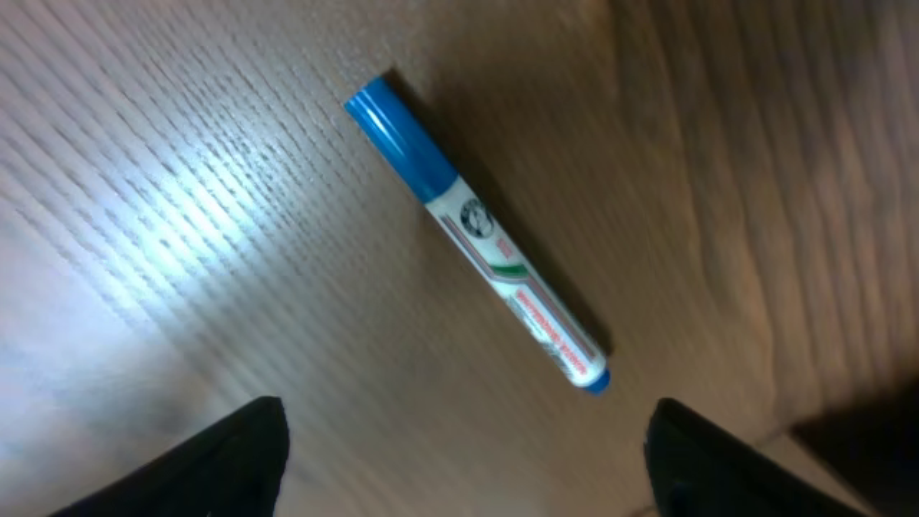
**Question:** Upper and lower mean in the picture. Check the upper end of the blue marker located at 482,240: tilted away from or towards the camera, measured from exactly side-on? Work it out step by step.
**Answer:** Ends: upper 360,91; lower 604,389
Axis, lower to upper (right, down, forward): [-0.61, -0.71, -0.35]
Result: towards

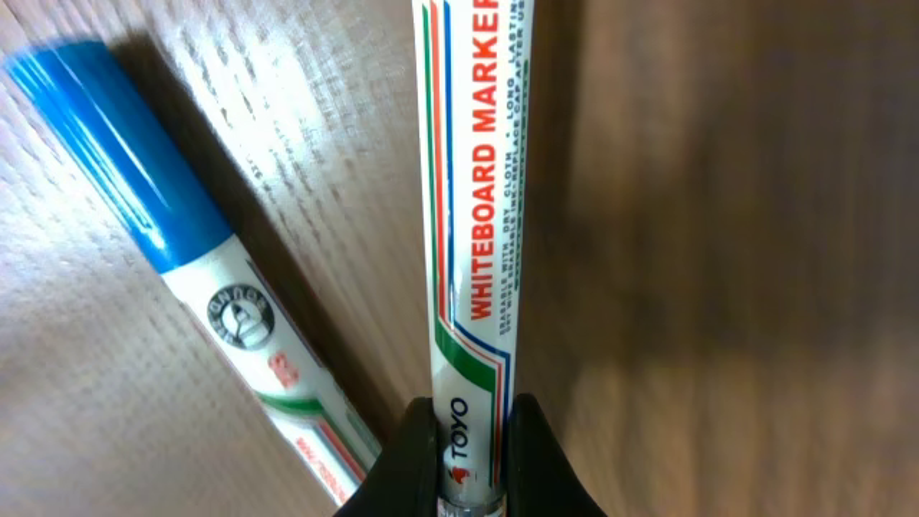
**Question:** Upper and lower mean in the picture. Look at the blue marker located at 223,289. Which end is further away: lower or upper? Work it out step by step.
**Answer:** Ends: upper 49,44; lower 363,484
Axis, lower to upper (right, down, forward): [-0.41, -0.84, -0.35]
Result: lower

